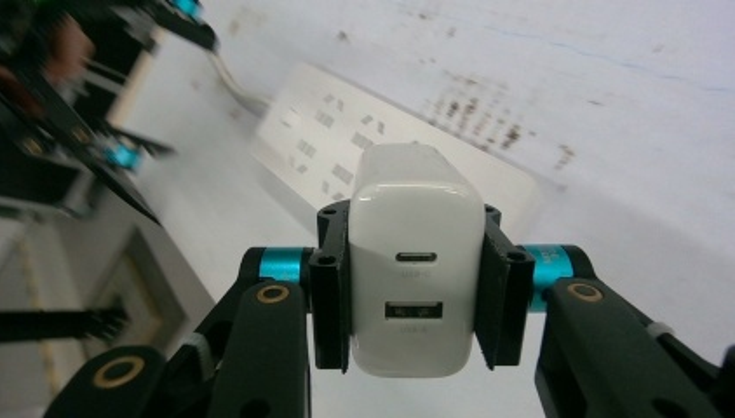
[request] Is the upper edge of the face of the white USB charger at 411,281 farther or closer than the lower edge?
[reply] Closer.
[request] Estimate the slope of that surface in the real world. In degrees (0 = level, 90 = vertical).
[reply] 44°.
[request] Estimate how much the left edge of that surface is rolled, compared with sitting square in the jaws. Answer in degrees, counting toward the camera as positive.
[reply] 0
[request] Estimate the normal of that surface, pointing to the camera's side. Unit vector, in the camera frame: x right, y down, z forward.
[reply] (0.01, 0.30, -0.95)
